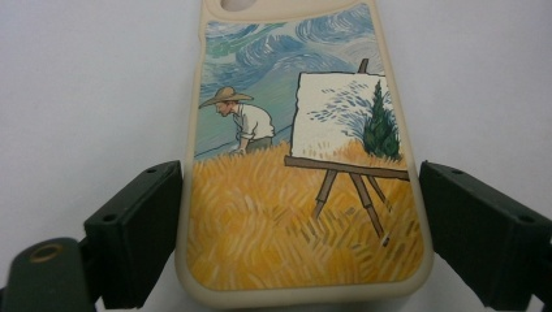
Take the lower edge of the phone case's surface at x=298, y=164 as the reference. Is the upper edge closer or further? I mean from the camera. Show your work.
Normal (right, down, forward): (-0.04, -0.40, -0.92)
Result: Further

